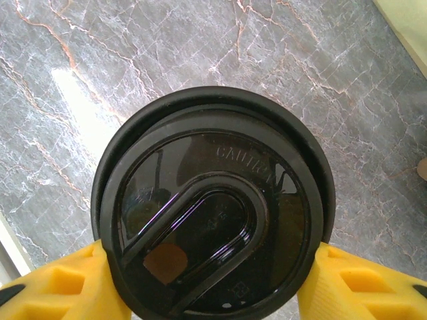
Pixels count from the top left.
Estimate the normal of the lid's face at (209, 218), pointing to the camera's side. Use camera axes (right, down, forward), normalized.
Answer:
(-0.02, 0.13, -0.99)
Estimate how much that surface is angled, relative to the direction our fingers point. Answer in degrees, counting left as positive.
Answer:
0
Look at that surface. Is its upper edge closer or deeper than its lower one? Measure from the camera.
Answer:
Closer
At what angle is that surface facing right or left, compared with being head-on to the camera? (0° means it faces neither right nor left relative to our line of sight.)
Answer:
2° left
